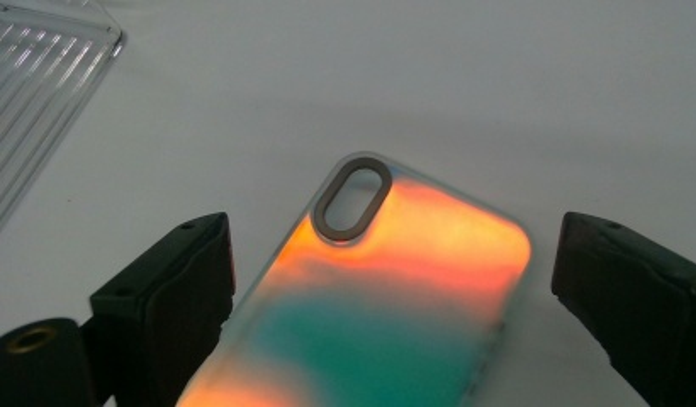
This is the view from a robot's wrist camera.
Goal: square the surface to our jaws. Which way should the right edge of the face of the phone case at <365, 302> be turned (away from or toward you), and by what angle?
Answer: Turn it 6° away from me.
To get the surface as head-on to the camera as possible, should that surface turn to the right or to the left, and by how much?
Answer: Turn it 5° to the right.
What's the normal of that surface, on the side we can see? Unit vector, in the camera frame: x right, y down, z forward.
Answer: [-0.12, -0.37, -0.92]
